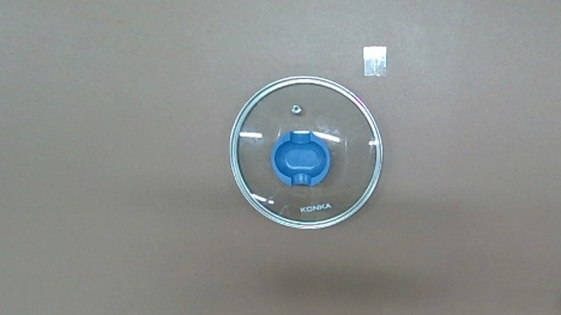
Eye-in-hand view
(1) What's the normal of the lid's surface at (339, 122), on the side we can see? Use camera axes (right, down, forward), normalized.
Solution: [-0.15, 0.09, -0.98]
